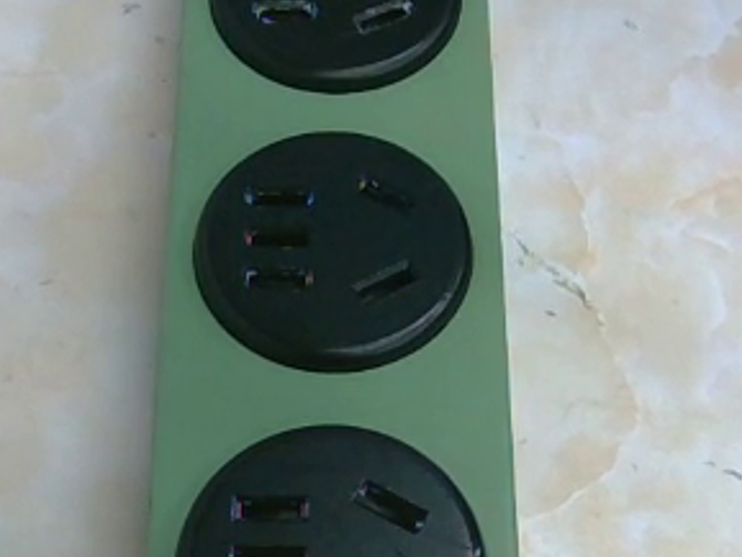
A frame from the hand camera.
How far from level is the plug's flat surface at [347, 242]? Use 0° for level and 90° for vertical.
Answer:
7°
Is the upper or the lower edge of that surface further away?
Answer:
Upper
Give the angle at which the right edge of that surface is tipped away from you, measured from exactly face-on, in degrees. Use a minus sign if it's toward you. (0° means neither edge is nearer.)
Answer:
1
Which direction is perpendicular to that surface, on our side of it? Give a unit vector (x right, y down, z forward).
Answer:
[0.03, -0.57, -0.82]
